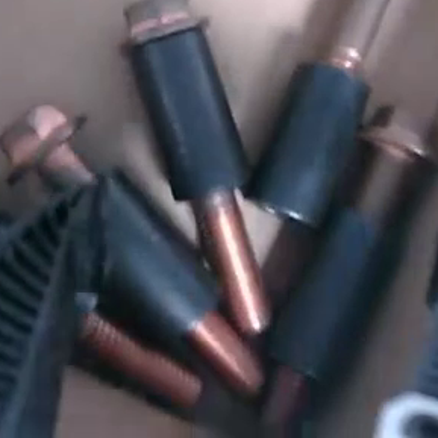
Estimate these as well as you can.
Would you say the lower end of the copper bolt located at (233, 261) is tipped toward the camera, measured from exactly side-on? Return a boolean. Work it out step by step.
Ends: lower (260, 332); upper (208, 194)
Axis, upper to lower (right, down, forward): (0.35, 0.92, 0.16)
Result: False
